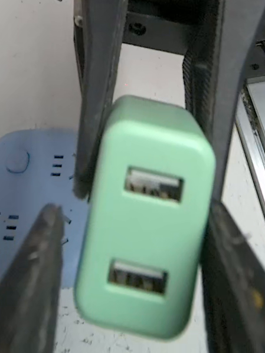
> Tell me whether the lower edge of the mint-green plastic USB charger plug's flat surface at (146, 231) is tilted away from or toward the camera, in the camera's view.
Away from the camera
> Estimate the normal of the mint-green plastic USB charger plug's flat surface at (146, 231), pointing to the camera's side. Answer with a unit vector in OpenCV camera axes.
(0.01, 0.34, -0.94)
